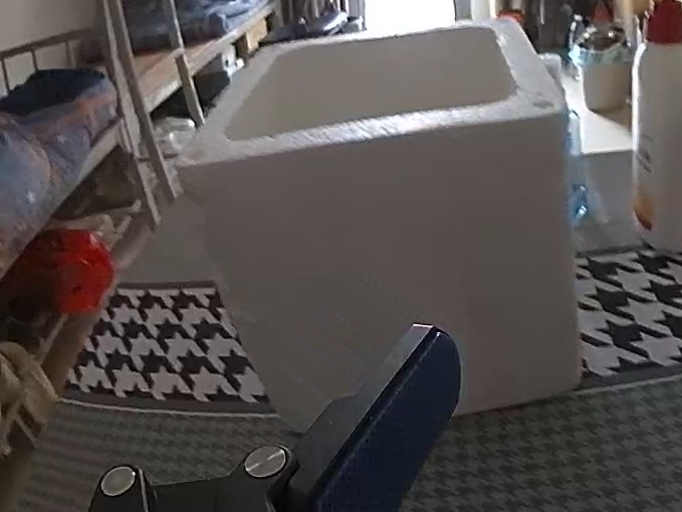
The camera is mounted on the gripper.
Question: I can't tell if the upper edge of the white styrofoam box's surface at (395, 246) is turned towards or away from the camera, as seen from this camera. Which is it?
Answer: Towards

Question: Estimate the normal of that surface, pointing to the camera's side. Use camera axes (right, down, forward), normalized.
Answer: [-0.08, 0.56, -0.83]

